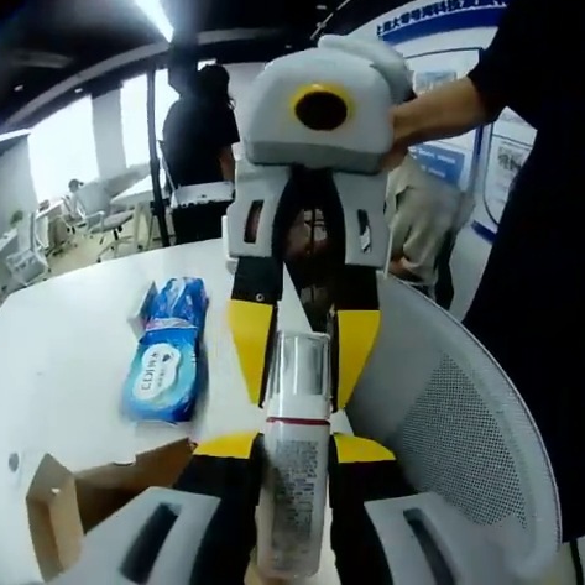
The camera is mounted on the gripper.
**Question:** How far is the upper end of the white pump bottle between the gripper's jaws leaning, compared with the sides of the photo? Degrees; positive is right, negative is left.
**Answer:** 4

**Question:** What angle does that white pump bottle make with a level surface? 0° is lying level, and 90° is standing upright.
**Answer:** 15°

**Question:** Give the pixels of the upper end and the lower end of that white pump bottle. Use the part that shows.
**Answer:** (304,330) and (286,578)

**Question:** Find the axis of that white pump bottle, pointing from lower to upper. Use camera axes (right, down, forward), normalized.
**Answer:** [0.07, -0.77, 0.63]

